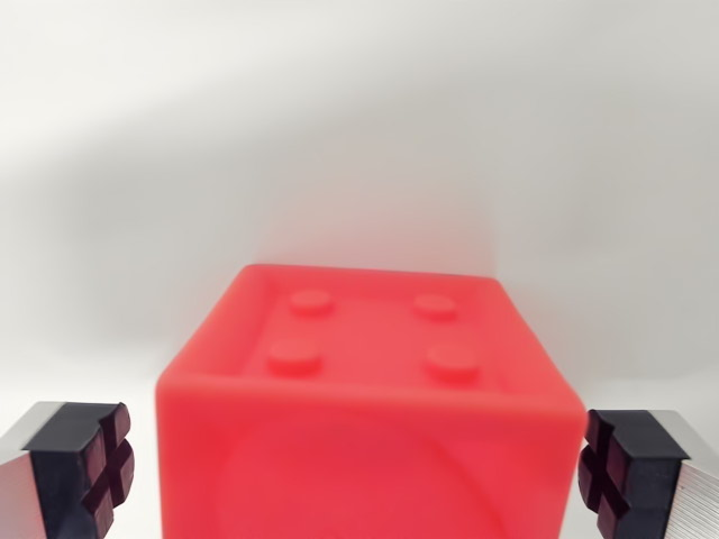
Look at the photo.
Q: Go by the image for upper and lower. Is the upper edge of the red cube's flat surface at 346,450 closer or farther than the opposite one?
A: closer
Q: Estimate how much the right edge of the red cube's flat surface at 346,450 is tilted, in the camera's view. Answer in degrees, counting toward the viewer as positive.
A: 2
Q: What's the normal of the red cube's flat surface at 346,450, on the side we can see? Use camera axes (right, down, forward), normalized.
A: [-0.01, 0.32, -0.95]
